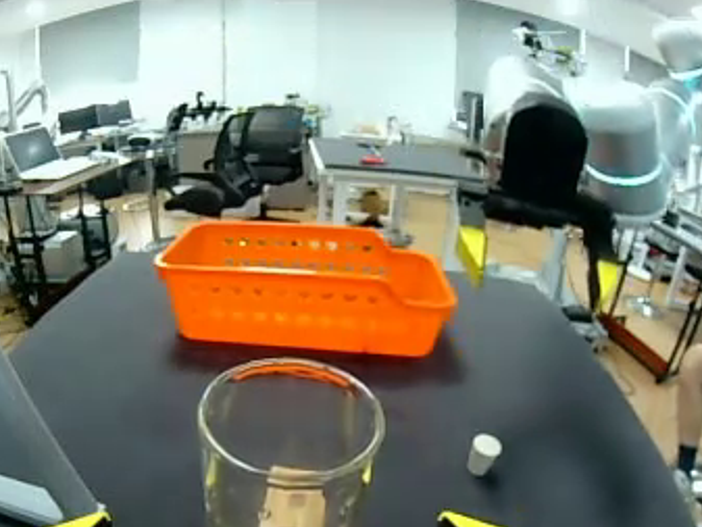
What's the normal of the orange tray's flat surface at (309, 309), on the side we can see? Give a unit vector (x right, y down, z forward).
(0.00, 0.50, -0.87)

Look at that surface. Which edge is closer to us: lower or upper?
Upper.

